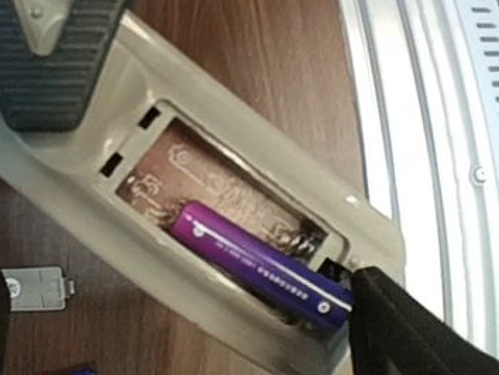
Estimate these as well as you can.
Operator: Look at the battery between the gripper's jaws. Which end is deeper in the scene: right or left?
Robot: The right end
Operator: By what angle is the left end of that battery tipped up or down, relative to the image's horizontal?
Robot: Up by 31°
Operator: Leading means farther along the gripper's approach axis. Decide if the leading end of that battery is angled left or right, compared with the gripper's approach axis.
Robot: Left
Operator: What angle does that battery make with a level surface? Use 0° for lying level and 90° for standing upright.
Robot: 6°
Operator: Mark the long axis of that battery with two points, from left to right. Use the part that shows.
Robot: (178, 214) and (348, 317)
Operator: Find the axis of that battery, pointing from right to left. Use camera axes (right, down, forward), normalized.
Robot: [-0.83, -0.54, -0.11]
